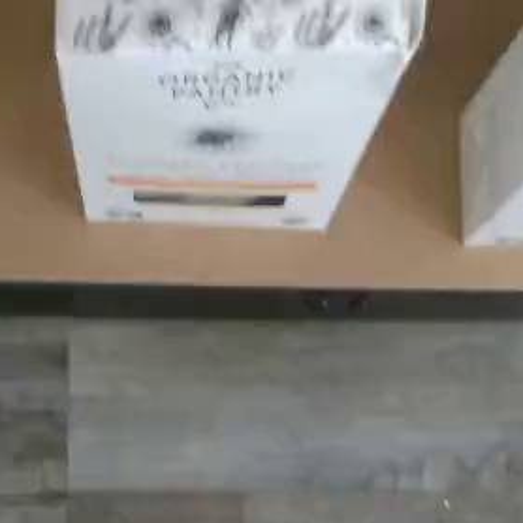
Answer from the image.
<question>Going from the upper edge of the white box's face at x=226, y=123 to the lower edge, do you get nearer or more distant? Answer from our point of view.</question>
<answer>More distant.</answer>
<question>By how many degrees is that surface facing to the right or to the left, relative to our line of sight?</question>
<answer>0°.</answer>
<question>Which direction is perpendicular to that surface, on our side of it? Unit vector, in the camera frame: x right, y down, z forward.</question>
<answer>(0.00, 0.96, -0.29)</answer>
